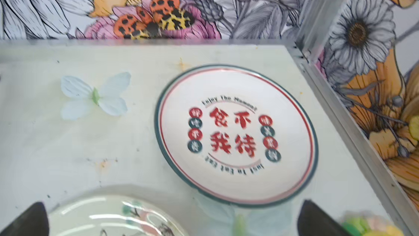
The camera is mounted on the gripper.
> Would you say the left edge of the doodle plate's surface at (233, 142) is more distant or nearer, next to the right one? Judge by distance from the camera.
Nearer
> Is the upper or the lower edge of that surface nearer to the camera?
The lower edge
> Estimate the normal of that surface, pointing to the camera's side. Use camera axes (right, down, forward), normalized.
x=0.15, y=-0.60, z=-0.79
